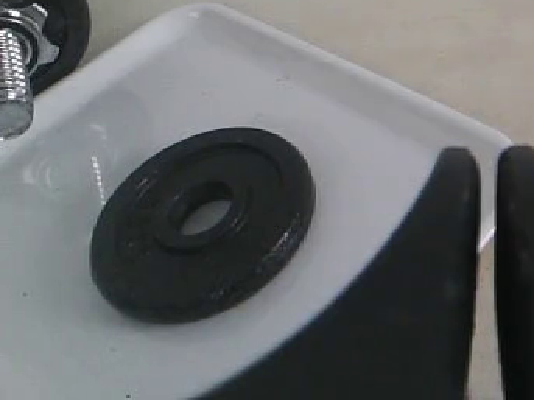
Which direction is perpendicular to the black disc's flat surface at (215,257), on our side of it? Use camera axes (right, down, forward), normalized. (-0.29, -0.64, -0.72)
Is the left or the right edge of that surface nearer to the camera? Right.
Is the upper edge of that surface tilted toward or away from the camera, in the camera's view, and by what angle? Away by 39°.
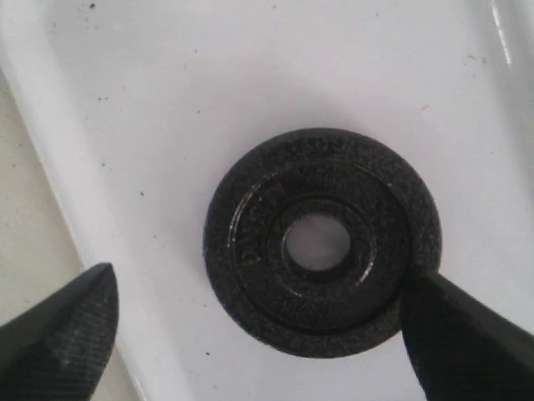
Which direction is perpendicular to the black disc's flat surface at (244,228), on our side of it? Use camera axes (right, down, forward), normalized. (-0.07, 0.17, -0.98)
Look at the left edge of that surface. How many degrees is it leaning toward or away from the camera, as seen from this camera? Away by 7°.
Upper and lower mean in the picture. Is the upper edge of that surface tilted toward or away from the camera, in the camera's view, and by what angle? Toward by 14°.
